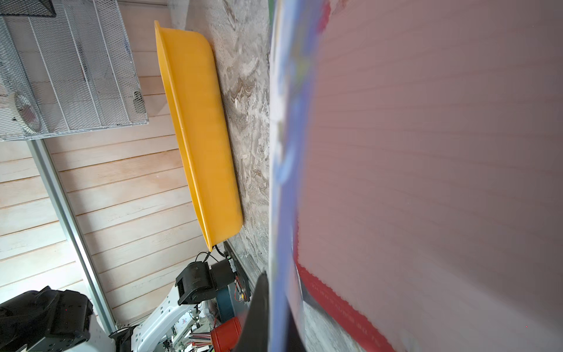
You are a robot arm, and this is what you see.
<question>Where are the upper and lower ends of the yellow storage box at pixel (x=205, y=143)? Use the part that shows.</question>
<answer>(x=178, y=20) and (x=228, y=244)</answer>
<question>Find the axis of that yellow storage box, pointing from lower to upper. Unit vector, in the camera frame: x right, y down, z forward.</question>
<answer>x=-0.14, y=-0.95, z=-0.27</answer>
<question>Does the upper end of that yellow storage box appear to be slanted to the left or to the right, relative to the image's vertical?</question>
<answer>to the left</answer>
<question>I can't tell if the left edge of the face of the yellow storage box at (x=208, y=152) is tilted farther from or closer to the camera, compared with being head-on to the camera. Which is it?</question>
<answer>closer to the camera</answer>
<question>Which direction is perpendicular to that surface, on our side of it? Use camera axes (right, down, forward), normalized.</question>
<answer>x=0.71, y=0.10, z=-0.69</answer>
